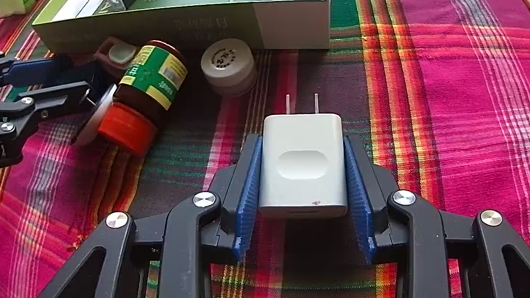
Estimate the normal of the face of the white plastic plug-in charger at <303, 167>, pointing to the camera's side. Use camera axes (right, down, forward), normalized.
[-0.16, -0.40, -0.90]
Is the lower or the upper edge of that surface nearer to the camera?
the lower edge
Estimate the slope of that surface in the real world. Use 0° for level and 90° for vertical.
2°
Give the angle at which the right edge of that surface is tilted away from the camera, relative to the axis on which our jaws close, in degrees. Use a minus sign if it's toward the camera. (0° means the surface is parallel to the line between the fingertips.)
-3
